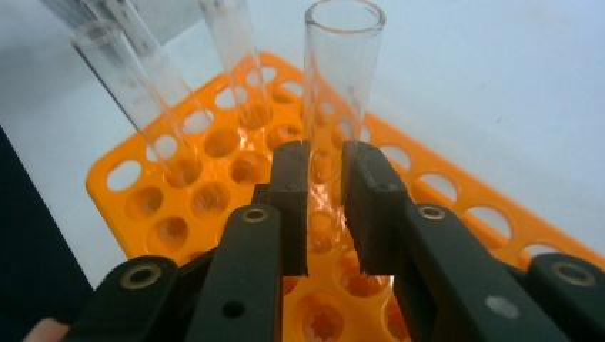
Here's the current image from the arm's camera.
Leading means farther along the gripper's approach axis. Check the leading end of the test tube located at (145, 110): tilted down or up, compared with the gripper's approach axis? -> down
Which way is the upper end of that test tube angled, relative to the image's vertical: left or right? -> left
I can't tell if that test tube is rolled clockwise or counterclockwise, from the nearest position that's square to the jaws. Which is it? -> counterclockwise
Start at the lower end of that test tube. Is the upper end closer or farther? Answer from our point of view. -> closer
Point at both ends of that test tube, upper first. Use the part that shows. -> (86, 23) and (193, 181)
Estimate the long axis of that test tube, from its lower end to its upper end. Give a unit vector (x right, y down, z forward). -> x=-0.10, y=-0.59, z=-0.80
